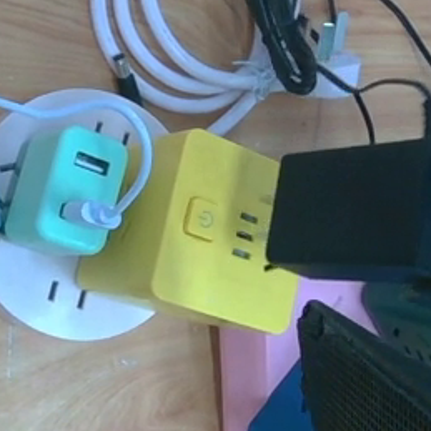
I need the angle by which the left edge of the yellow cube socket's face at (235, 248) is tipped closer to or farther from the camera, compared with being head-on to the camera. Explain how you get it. Normal (right, down, forward): (0.56, -0.04, -0.82)
Result: Closer by 36 degrees
